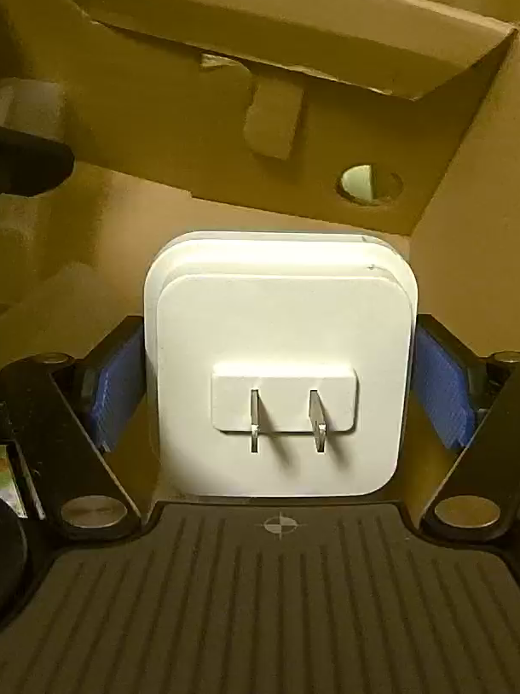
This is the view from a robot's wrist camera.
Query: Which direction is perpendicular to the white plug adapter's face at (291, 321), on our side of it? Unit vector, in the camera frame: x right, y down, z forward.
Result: [0.02, 0.35, -0.94]
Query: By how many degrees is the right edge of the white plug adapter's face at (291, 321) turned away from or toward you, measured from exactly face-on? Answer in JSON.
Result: {"direction": "away", "degrees": 4}
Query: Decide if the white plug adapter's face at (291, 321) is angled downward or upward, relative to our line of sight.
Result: down
